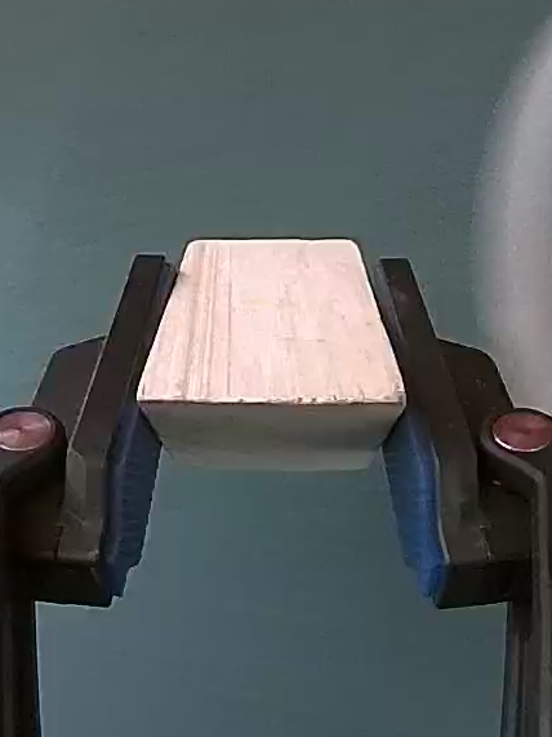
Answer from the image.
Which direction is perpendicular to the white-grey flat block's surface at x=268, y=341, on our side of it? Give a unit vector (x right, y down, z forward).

(-0.02, -0.74, -0.67)

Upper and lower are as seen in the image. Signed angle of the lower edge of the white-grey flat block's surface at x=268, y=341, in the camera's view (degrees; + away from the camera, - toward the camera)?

-50

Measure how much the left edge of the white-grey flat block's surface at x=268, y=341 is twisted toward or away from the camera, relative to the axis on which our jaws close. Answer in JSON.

{"direction": "away", "degrees": 2}

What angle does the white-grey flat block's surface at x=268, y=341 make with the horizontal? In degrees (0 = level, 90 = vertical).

26°

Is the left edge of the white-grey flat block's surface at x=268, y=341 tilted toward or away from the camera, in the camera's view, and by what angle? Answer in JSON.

{"direction": "away", "degrees": 2}

